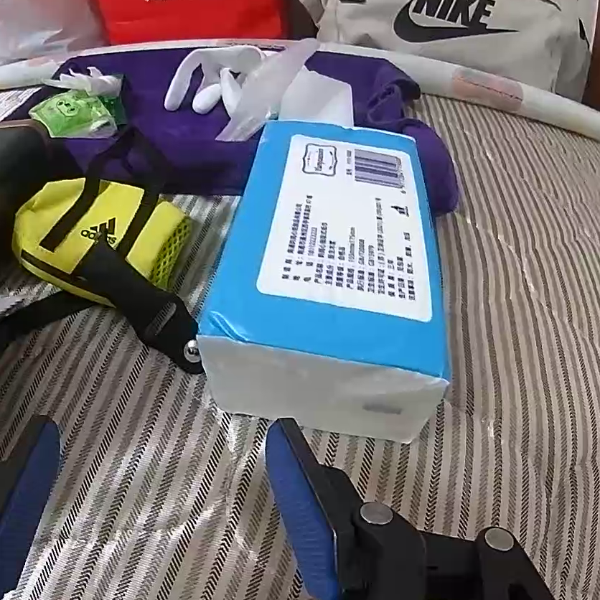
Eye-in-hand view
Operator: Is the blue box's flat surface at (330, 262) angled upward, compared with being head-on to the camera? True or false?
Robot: True.
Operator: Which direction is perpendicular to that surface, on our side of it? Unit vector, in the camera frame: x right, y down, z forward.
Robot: x=0.06, y=-0.64, z=-0.76
